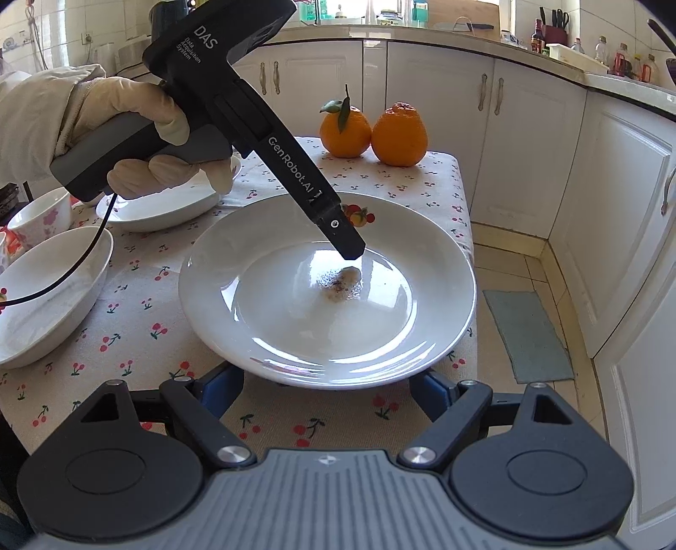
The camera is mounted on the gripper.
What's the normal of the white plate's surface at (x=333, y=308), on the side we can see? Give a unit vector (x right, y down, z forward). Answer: [0.03, -0.74, -0.67]
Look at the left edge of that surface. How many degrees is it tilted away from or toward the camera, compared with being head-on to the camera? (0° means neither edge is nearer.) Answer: 1° toward
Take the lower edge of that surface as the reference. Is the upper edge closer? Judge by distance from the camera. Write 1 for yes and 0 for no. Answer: 0
